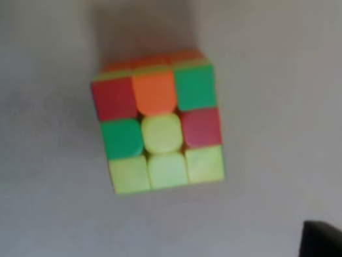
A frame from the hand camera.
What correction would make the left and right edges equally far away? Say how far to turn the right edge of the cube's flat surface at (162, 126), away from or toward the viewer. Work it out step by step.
Normal (right, down, forward): (0.07, 0.23, -0.97)
Result: Turn it toward the viewer by 3°
